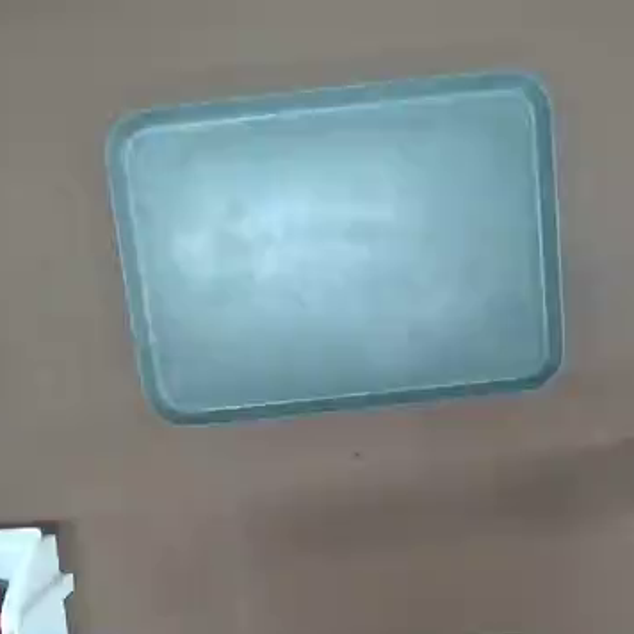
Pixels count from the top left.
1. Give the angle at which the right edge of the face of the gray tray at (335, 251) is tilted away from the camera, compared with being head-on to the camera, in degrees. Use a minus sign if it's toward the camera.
-1
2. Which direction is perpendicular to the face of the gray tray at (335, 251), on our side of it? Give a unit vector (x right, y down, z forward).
[-0.05, 0.03, -1.00]
